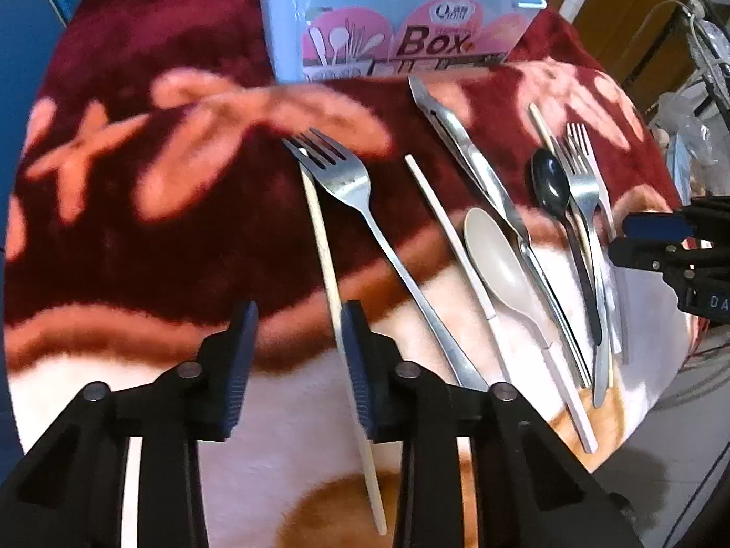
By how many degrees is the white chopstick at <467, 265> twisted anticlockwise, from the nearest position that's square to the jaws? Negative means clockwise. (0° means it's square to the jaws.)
29
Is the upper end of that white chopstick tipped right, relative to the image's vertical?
No
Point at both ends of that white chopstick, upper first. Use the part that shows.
<406, 155> and <516, 380>
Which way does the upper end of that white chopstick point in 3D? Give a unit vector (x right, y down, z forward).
[-0.45, -0.89, 0.04]
